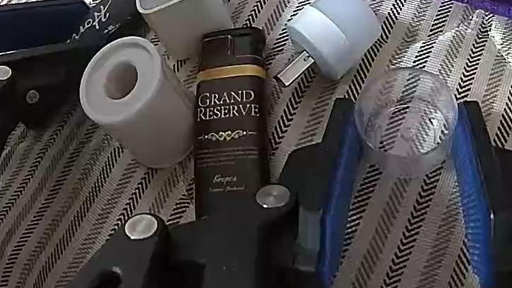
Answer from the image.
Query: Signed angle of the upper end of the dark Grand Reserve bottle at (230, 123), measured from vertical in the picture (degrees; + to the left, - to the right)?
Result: -1
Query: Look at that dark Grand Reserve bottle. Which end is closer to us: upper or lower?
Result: lower
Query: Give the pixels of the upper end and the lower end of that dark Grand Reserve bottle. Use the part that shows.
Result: (235, 25) and (232, 221)
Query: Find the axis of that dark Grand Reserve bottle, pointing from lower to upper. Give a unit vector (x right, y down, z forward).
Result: [0.00, -0.92, 0.39]
